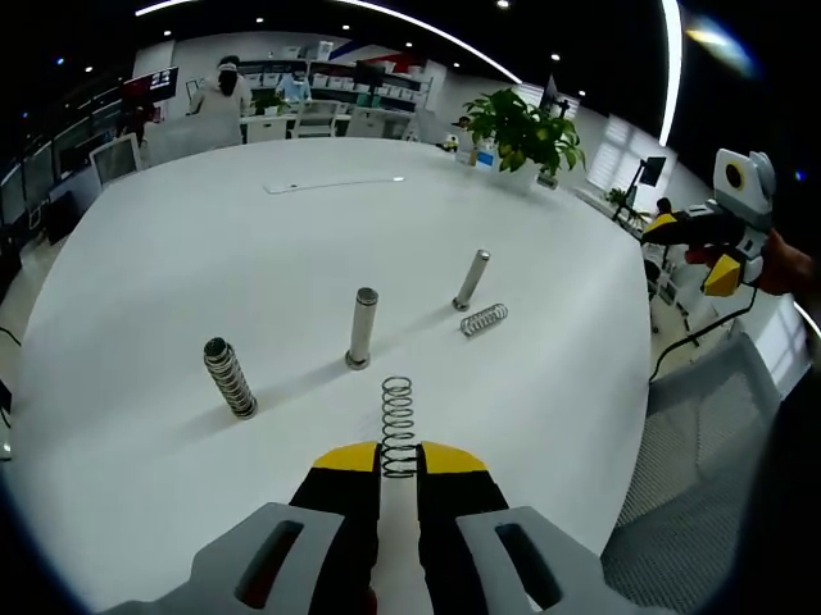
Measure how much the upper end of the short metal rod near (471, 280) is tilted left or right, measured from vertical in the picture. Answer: Right by 25 degrees.
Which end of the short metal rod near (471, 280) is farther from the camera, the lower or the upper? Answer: Lower.
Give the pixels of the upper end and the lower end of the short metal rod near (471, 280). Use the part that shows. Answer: (485, 250) and (457, 309)
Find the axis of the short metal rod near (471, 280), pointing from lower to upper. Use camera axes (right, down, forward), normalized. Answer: [0.23, -0.72, -0.65]
